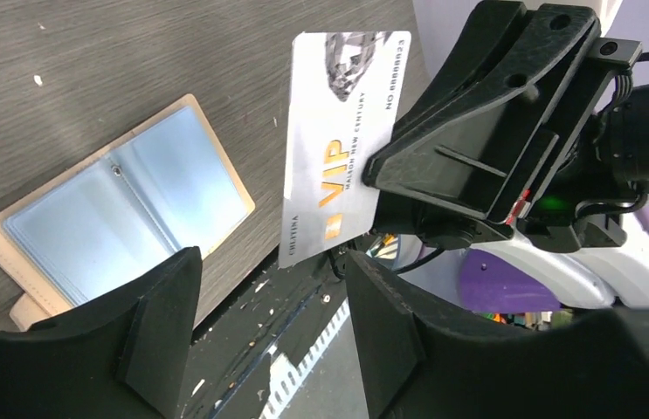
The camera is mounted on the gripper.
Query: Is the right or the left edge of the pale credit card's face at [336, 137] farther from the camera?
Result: right
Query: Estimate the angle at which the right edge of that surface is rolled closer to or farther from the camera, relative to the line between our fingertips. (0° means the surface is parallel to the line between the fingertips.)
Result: farther by 36°
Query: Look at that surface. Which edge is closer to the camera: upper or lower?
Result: upper
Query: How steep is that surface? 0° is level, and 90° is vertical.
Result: 25°
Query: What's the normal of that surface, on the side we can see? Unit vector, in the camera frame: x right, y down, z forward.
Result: [0.67, 0.44, -0.60]
